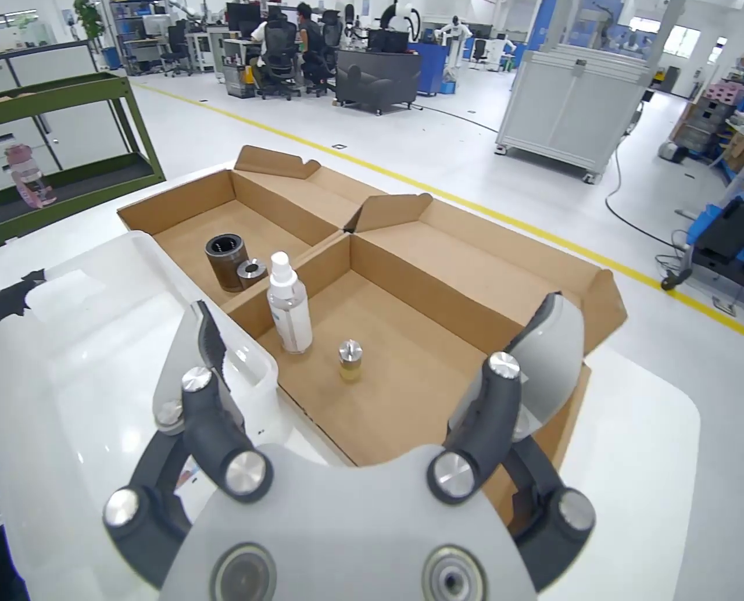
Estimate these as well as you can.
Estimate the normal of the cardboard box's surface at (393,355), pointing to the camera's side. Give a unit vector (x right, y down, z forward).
(0.04, -0.64, -0.77)

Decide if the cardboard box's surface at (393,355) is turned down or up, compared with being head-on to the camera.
Up.

